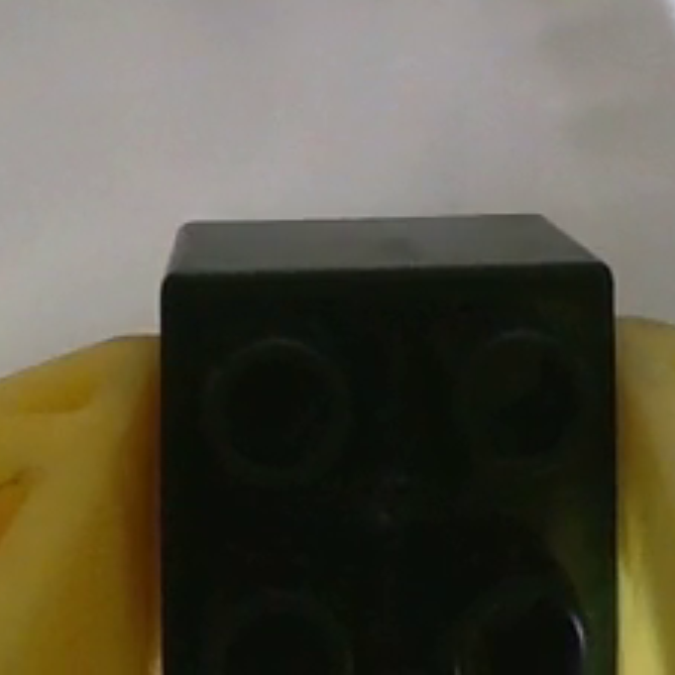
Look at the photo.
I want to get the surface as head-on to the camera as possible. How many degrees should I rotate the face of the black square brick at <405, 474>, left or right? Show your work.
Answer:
Normal (right, down, forward): x=0.06, y=0.24, z=-0.97
Result: turn it left by 7°
